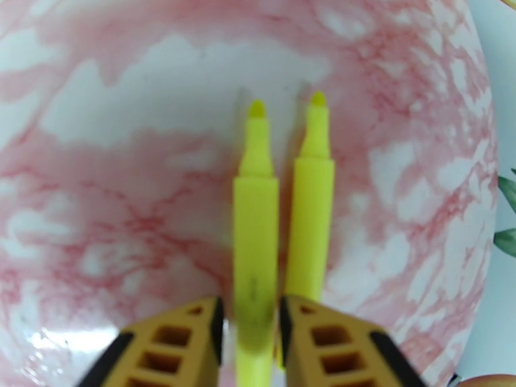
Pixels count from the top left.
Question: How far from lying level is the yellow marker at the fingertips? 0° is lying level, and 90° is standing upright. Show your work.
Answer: Ends: upper column 258, row 100; lower column 252, row 386
Axis, lower to upper (right, down, forward): x=0.02, y=-1.00, z=-0.08
Up: x=0.35, y=0.12, z=-0.93
Result: 3 deg

